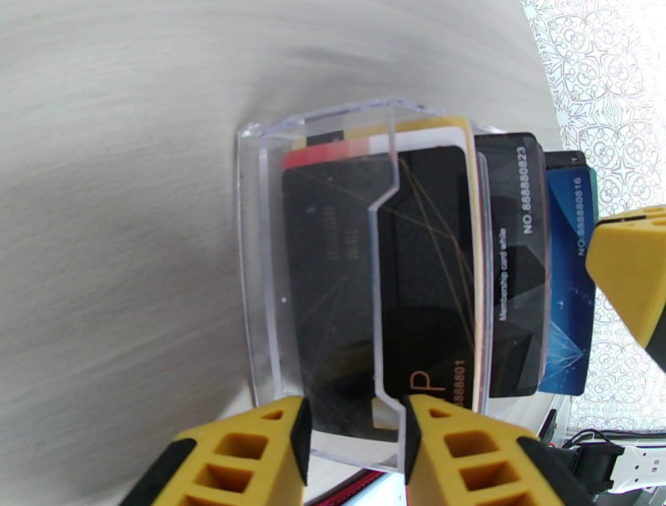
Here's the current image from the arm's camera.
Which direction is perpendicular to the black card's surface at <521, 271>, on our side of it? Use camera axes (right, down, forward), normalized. [-0.04, 0.11, -0.99]
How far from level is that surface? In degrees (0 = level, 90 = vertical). 45 degrees
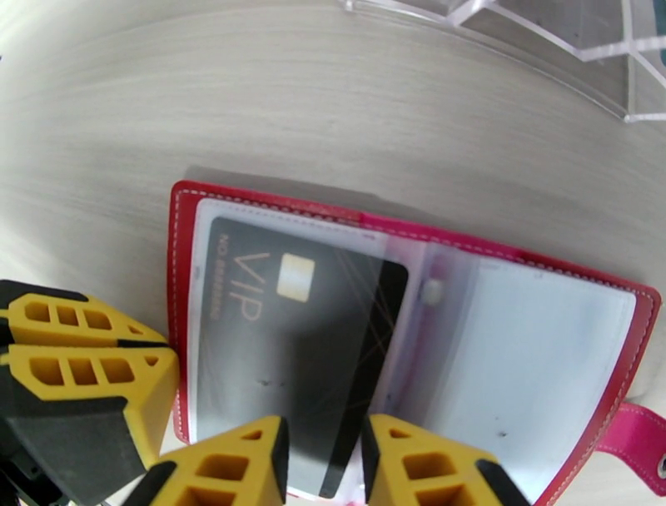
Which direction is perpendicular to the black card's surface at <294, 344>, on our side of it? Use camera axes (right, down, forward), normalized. [-0.24, 0.14, -0.96]
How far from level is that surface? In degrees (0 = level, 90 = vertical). 1 degree
